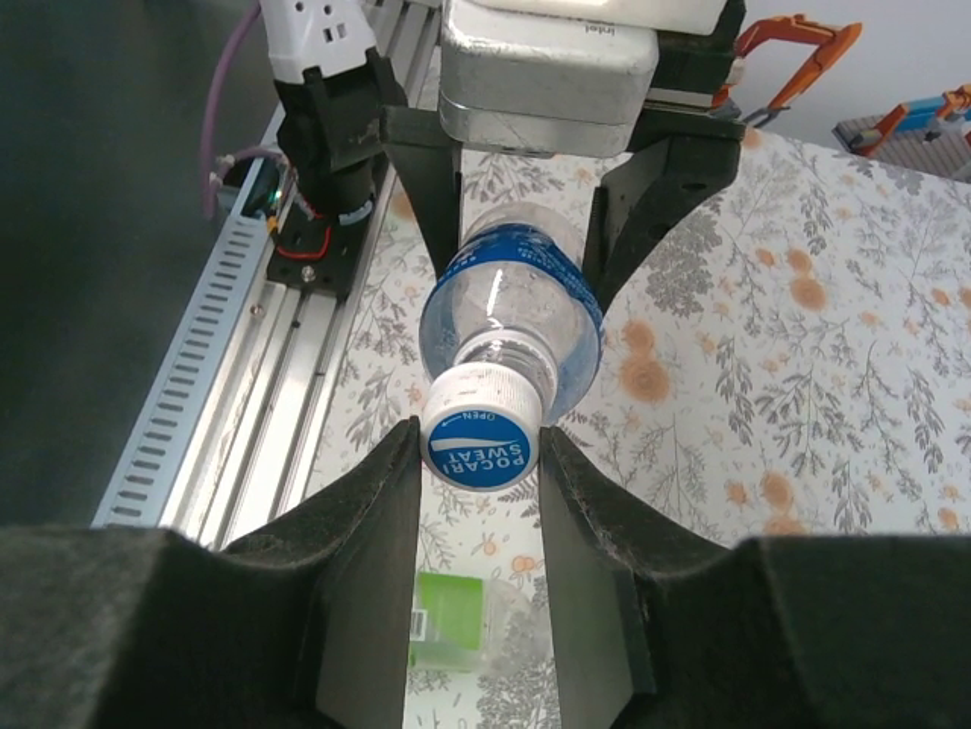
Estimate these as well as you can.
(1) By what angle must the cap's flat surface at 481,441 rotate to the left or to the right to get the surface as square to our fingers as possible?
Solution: Turn it 3° right.
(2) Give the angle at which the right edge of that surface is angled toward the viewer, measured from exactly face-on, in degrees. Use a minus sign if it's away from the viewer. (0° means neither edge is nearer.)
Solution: 4
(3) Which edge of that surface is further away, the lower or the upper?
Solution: Lower.
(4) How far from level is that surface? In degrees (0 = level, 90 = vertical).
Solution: 57°.
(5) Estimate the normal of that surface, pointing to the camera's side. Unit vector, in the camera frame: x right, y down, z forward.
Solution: x=-0.05, y=0.48, z=-0.87
